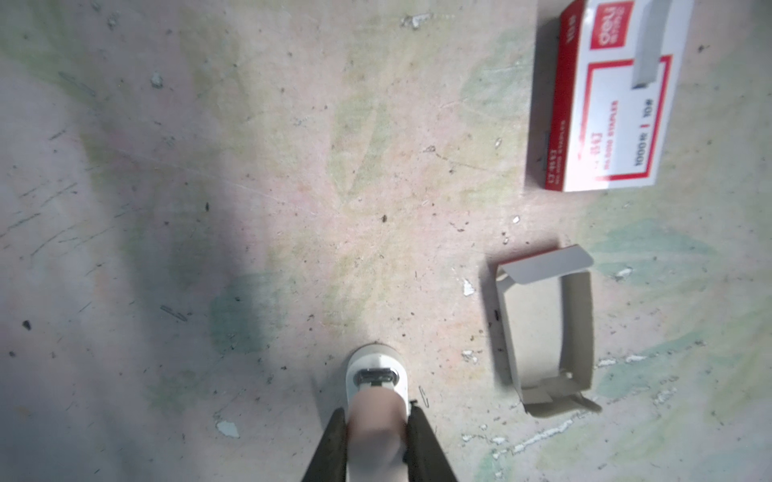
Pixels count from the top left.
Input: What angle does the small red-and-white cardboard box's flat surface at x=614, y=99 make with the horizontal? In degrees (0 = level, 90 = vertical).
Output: 2 deg
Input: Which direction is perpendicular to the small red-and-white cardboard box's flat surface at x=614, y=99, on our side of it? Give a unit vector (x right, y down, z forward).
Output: x=-0.01, y=0.23, z=-0.97
